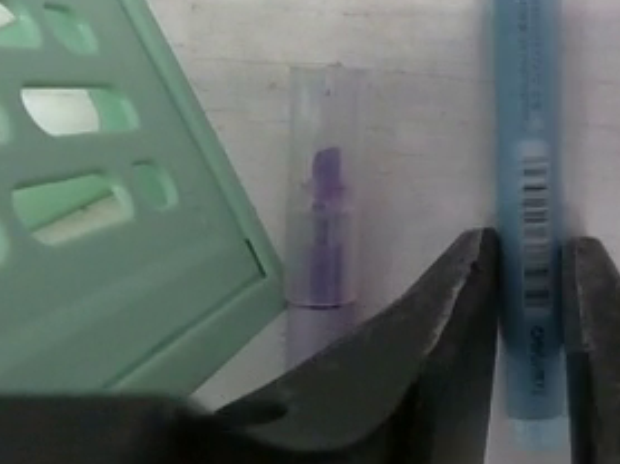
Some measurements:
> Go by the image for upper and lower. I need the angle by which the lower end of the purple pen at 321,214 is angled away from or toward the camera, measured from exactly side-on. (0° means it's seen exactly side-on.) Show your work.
Ends: lower 320,364; upper 323,66
Axis, upper to lower (right, down, forward): (0.00, 1.00, -0.01)
Result: toward by 2°
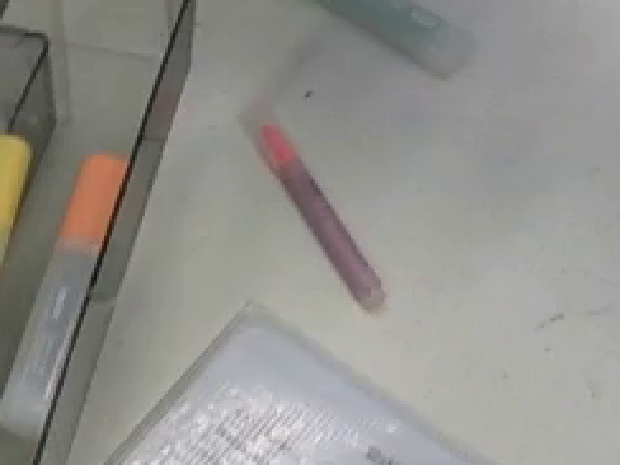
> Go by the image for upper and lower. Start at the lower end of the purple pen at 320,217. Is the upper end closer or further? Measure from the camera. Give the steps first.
Ends: upper 260,125; lower 378,309
Axis, lower to upper (right, down, forward): (-0.49, -0.75, 0.44)
Result: further
